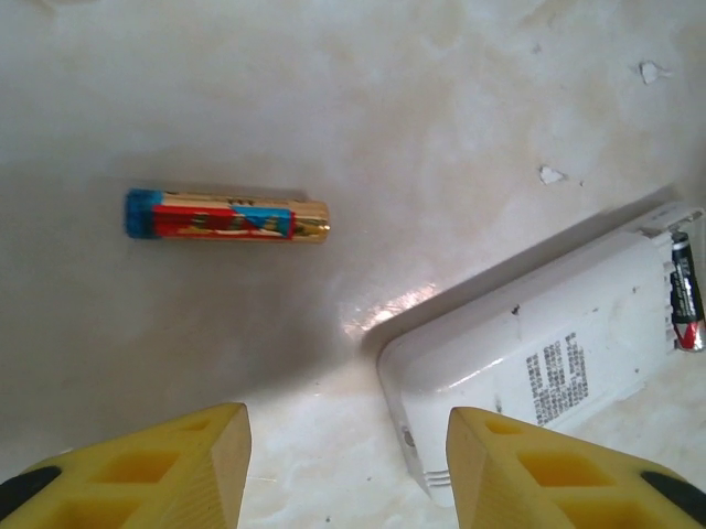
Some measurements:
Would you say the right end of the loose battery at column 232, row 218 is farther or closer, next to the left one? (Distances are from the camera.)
farther
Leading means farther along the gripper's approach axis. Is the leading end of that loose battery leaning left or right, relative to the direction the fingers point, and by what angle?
right by 69 degrees
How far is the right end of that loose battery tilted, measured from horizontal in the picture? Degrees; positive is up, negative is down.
-3
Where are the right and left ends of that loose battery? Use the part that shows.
column 330, row 224 and column 124, row 212
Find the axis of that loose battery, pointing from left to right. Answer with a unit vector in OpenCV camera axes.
(0.91, 0.02, 0.40)
